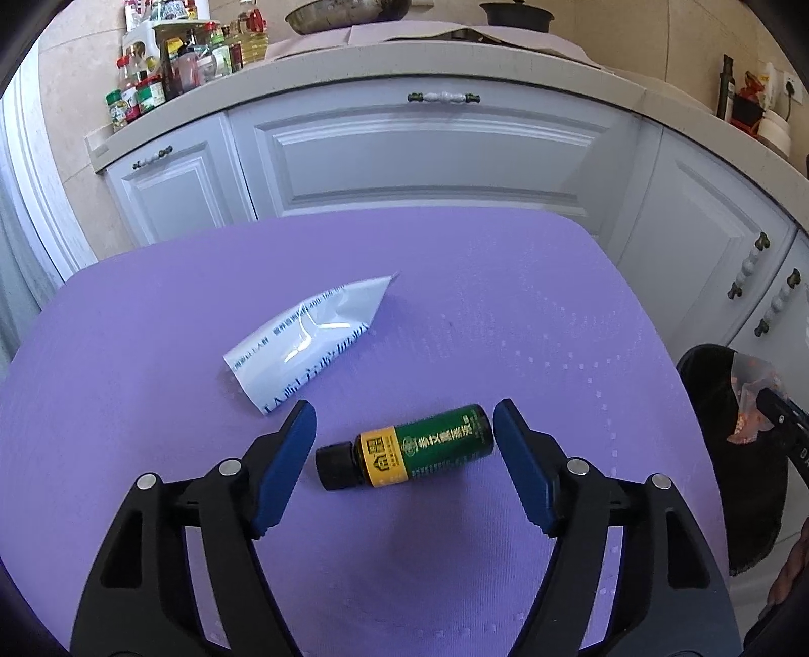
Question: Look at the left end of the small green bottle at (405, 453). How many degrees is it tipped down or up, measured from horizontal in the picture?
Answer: 15 degrees down.

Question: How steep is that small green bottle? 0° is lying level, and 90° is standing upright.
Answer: 4 degrees.

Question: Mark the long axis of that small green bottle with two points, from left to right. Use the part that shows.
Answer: (318, 473) and (490, 426)

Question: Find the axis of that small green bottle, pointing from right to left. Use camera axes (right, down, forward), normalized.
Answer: [-0.96, 0.26, -0.08]

